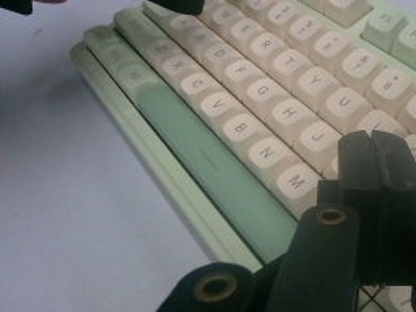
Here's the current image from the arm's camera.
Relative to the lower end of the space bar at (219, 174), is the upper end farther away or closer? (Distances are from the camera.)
farther away
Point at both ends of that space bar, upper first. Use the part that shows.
(147, 89) and (285, 251)
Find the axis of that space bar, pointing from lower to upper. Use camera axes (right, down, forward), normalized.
[-0.47, -0.59, 0.66]
